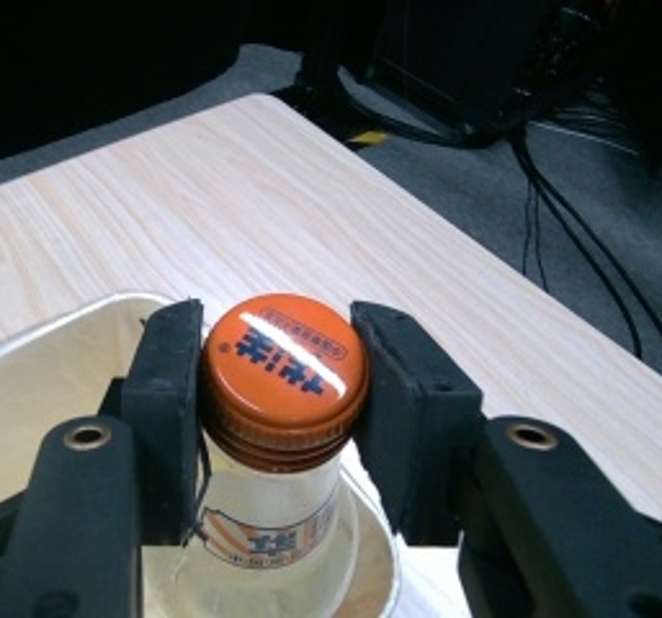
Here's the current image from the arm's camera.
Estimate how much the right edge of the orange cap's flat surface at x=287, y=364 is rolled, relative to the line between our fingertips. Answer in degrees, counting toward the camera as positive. -3
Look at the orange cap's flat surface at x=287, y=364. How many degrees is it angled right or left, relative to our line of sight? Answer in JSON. {"direction": "right", "degrees": 10}
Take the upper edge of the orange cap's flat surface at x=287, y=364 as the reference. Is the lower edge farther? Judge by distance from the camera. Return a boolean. false
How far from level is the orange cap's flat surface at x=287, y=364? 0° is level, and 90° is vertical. 5°
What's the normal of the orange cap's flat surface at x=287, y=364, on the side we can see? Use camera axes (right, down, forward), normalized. x=0.19, y=-0.69, z=-0.70
